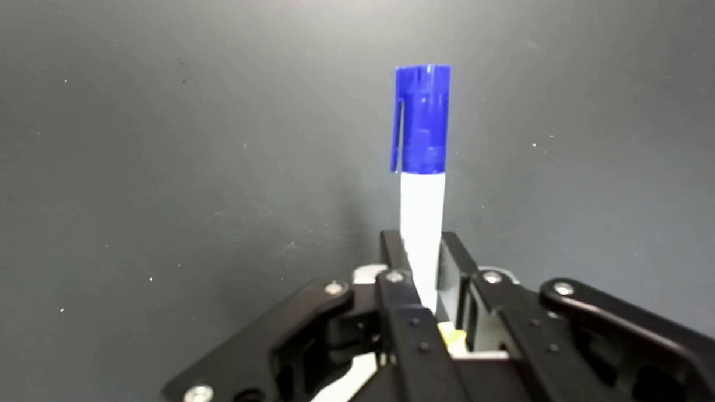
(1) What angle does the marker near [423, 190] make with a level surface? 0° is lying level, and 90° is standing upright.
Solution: 12 degrees
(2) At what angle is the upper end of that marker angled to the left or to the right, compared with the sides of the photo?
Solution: to the right by 1 degree
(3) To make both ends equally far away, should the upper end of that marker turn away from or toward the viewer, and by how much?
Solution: turn it away from the viewer by 8 degrees
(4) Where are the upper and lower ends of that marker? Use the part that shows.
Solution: [425, 64] and [421, 312]
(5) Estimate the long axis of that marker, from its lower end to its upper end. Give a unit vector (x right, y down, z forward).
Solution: (-0.01, -0.99, -0.15)
